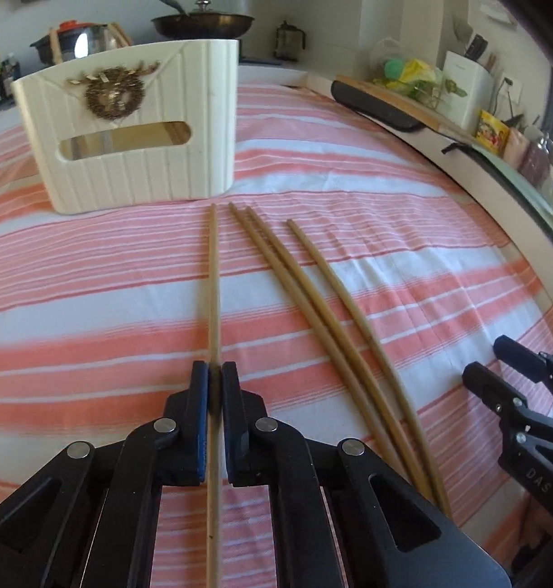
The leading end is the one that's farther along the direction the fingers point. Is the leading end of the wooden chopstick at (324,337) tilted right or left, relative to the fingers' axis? left
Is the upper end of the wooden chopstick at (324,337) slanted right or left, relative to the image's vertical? left
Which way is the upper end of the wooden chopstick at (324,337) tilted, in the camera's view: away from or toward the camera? away from the camera
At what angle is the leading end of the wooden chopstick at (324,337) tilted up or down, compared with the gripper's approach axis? up by 39°
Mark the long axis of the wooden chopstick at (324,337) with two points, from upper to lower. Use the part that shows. (230,203) and (400,478)
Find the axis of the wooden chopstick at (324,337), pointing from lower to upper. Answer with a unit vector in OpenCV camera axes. x=-0.48, y=-0.75, z=0.45
